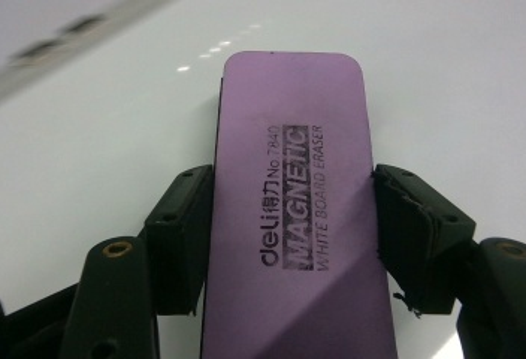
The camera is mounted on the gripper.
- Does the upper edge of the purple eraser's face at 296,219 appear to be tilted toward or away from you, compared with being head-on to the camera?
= away from me
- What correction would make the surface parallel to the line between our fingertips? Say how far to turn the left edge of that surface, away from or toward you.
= turn it 1 degree away from me
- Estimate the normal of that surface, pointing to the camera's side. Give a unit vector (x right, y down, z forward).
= [0.02, -0.37, -0.93]
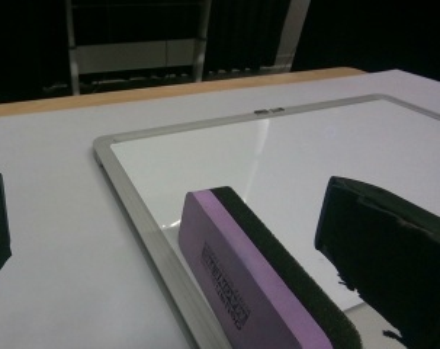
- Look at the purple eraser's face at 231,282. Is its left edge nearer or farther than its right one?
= farther
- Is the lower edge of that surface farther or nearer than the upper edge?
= farther
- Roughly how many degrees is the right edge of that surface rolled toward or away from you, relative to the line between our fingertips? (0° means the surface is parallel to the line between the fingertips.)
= 72 degrees toward me
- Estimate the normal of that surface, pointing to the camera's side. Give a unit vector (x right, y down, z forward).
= [-0.83, 0.10, -0.54]
